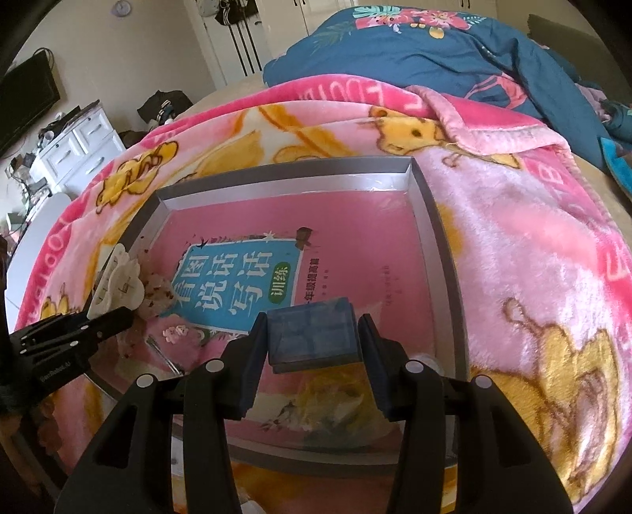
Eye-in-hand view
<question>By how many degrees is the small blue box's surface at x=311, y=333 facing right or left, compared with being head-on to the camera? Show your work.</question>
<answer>Normal (right, down, forward): x=-0.18, y=-0.55, z=-0.82
Result: Left by 12°</answer>
